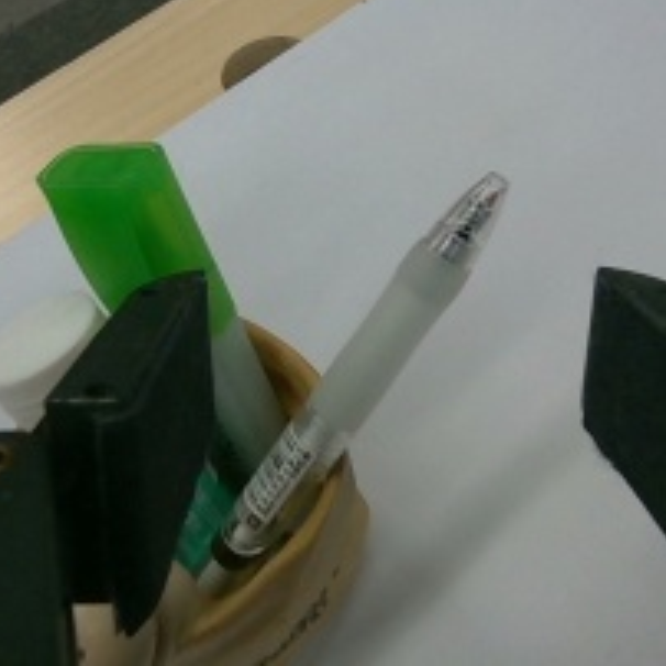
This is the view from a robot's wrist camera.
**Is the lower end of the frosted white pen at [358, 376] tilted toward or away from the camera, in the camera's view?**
away

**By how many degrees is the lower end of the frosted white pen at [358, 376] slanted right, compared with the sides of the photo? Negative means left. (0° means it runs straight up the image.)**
-36

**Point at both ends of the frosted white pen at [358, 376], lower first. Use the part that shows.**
[204, 587] and [502, 179]

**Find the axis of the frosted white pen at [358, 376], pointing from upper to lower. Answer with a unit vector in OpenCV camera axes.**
[-0.53, 0.76, 0.37]

